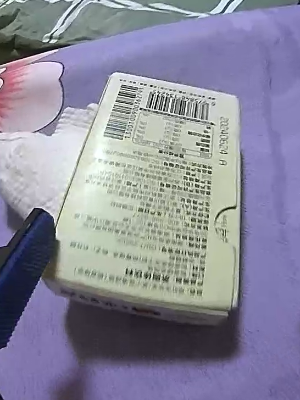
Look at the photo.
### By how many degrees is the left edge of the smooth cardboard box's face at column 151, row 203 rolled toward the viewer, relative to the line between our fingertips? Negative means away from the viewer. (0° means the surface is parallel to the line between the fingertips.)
9

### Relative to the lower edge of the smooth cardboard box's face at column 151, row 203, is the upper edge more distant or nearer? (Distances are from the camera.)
More distant

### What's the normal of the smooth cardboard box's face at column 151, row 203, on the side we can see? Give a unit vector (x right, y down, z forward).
x=0.10, y=-0.48, z=-0.87

